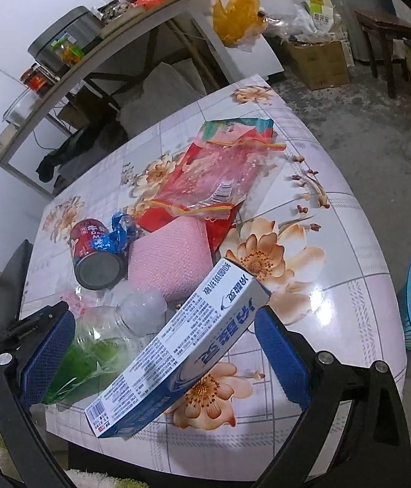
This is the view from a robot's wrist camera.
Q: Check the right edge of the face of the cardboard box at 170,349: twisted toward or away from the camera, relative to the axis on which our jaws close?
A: Toward.
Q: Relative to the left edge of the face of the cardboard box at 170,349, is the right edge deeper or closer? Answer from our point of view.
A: Closer.
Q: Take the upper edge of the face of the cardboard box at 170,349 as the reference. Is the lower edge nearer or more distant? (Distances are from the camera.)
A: Nearer.
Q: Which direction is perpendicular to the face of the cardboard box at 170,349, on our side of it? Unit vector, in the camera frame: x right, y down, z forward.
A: [-0.42, -0.47, -0.77]
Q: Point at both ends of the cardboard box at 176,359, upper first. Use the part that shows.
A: 250,274 and 93,432
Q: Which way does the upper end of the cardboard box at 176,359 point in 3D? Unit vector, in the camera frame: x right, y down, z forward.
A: [0.63, -0.77, 0.14]
